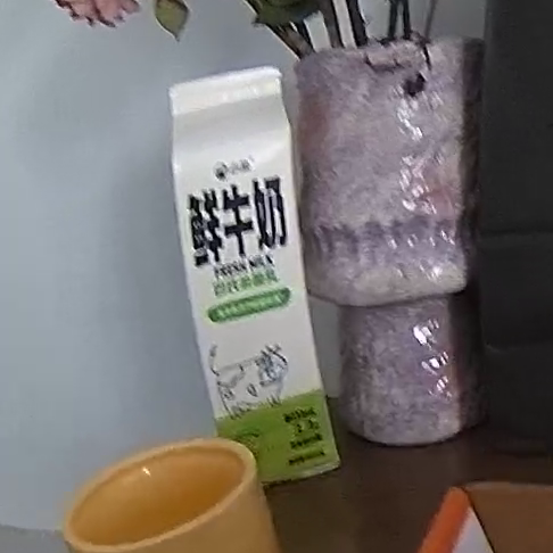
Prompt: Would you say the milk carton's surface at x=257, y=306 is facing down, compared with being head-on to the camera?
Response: yep

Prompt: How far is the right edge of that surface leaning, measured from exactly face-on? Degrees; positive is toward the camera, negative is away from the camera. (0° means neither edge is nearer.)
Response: -6

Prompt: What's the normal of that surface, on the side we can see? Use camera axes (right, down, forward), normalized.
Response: (0.12, 0.15, -0.98)

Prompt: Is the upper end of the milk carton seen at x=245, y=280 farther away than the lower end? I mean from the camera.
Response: nope

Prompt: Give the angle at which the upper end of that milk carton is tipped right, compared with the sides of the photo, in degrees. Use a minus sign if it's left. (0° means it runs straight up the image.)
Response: -8

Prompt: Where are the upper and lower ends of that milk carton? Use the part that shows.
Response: x=230, y=73 and x=285, y=484

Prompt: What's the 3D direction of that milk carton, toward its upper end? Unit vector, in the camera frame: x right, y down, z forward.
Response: (-0.17, -0.97, -0.15)

